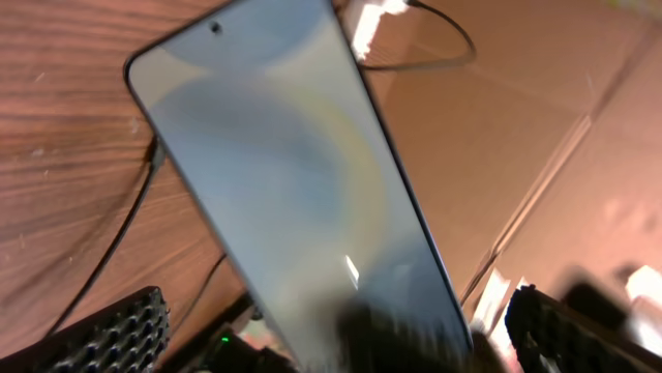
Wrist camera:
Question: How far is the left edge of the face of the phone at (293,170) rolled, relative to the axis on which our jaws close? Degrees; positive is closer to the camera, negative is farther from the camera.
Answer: -3

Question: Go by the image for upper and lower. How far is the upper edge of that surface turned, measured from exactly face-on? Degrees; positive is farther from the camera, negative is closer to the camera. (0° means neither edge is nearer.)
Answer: -13

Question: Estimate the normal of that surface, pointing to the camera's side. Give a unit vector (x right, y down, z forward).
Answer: x=-0.06, y=0.27, z=-0.96

